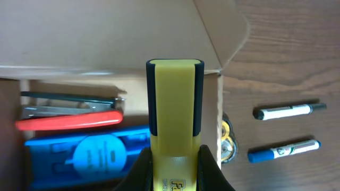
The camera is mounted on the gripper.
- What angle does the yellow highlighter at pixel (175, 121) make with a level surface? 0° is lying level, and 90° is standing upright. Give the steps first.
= Ends: upper (172, 59); lower (177, 190)
Axis, lower to upper (right, down, forward): (-0.04, -0.98, -0.21)
Up: (0.26, 0.06, -0.96)
Result: 7°
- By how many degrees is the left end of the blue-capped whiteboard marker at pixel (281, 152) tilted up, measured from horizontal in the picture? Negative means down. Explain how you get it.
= Ends: left (248, 159); right (320, 143)
Result: -12
